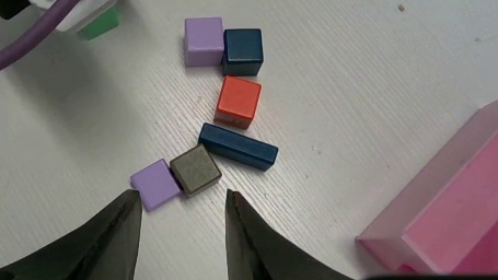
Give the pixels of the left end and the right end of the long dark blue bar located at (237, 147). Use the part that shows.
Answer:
(199, 133) and (274, 161)
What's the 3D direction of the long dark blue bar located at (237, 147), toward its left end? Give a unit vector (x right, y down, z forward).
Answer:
[-0.93, -0.35, -0.07]
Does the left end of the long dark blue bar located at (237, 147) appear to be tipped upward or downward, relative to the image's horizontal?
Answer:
up
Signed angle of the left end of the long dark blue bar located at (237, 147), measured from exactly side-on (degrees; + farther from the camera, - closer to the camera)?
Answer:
-3
